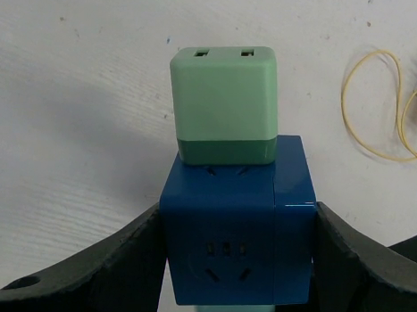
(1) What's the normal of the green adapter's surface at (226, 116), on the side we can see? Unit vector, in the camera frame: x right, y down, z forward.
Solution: [-0.07, 0.40, -0.91]
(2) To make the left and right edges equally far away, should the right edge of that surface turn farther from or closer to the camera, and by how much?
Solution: turn it 2 degrees farther from the camera
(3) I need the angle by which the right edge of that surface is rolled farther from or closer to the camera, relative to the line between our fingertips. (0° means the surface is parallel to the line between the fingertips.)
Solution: 3 degrees farther
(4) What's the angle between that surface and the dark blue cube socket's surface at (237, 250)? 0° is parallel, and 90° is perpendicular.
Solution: 1 degree
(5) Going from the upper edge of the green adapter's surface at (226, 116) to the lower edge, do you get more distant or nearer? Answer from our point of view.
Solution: more distant
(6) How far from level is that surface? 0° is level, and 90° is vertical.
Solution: 32 degrees
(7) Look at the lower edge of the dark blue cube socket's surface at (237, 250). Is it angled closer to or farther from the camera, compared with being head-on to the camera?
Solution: farther
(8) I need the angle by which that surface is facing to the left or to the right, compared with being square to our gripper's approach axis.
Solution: 2 degrees right
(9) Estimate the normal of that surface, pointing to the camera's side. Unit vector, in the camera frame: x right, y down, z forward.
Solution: [-0.09, 0.41, -0.91]
